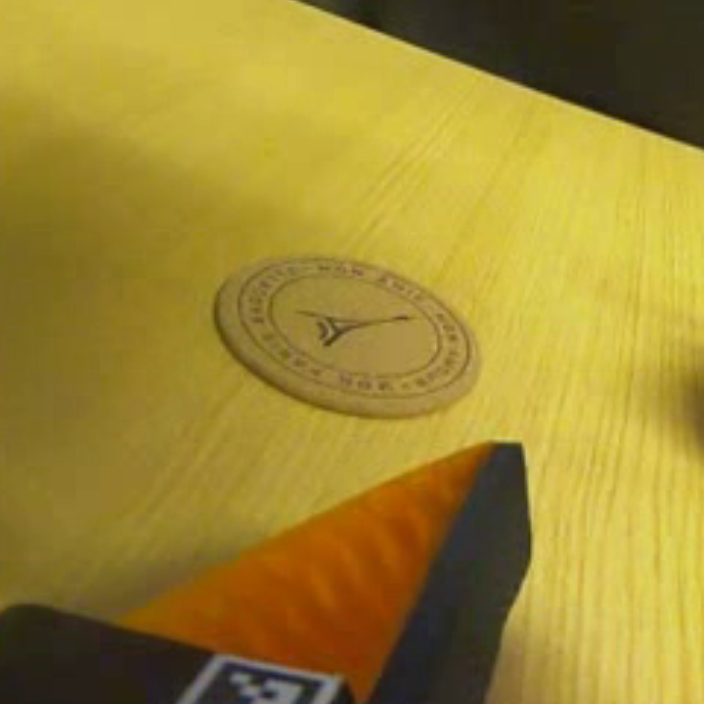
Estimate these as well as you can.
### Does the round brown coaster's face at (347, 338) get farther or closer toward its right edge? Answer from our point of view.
Farther.

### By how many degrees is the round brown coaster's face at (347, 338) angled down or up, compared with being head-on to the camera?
Up by 51 degrees.

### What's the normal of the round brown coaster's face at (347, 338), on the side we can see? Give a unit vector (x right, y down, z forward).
(0.22, -0.75, -0.63)

